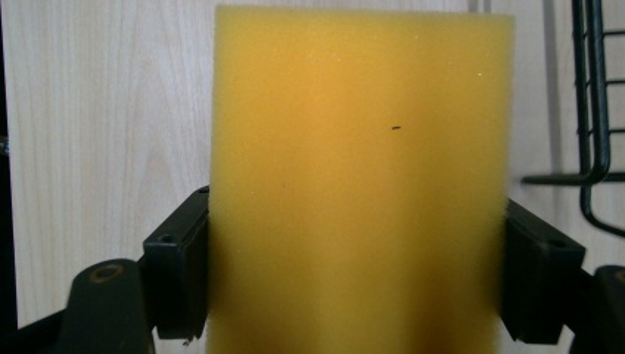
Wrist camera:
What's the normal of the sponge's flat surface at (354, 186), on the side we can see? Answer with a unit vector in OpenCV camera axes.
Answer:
x=0.03, y=0.09, z=-1.00
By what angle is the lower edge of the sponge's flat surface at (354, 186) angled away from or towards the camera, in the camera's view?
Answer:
Away from the camera by 7°.
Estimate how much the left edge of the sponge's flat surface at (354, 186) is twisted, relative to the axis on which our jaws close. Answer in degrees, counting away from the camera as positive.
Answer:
-1
